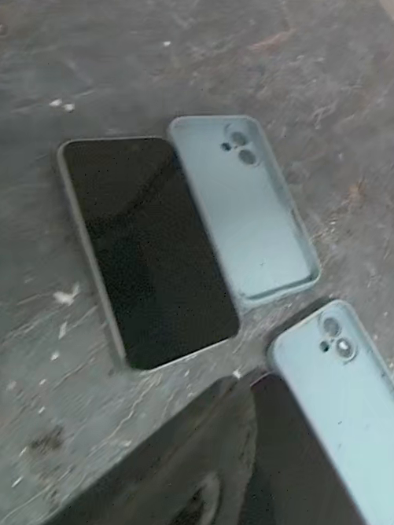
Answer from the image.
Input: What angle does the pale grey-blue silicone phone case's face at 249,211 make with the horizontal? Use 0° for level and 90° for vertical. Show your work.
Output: Normal (right, down, forward): [0.43, -0.45, -0.78]
Up: [0.40, -0.46, -0.79]
Result: 1°
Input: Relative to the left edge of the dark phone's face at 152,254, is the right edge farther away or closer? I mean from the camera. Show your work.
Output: Normal (right, down, forward): [0.40, -0.45, -0.80]
Result: farther away
